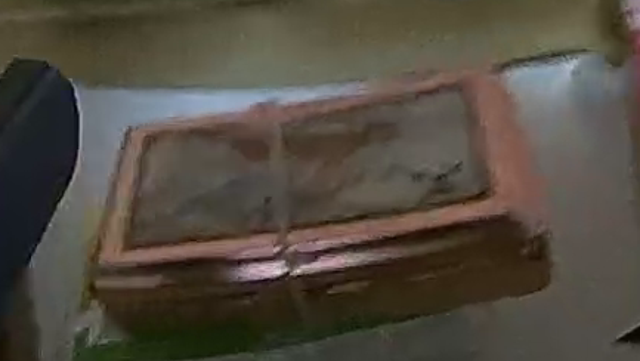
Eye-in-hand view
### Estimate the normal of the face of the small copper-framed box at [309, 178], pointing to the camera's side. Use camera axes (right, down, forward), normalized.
[-0.23, -0.70, -0.67]

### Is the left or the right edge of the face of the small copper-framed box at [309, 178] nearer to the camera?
the right edge

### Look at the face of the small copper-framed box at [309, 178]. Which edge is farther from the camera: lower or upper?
the upper edge

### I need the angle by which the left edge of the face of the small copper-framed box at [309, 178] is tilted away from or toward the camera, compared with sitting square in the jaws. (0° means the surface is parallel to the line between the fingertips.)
11° away from the camera

